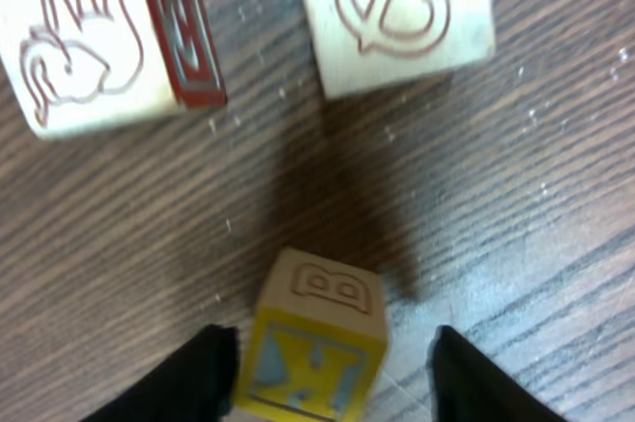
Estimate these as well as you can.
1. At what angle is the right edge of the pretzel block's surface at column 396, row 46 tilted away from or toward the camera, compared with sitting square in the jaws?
toward the camera by 6 deg
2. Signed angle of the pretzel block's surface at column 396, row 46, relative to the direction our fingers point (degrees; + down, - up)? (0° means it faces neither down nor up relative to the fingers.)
-9
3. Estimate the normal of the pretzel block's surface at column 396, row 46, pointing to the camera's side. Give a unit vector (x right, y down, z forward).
[-0.11, 0.29, -0.95]
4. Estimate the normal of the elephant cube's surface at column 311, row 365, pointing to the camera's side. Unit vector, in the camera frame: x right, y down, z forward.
[-0.05, 0.17, -0.98]
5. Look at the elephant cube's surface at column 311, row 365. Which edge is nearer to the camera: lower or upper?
the upper edge
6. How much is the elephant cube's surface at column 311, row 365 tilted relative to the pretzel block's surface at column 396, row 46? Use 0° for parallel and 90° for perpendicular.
8 deg
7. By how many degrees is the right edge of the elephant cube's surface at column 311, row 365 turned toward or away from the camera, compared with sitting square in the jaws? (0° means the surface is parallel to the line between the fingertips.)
toward the camera by 2 deg
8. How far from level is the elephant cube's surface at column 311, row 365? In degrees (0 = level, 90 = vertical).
8 deg
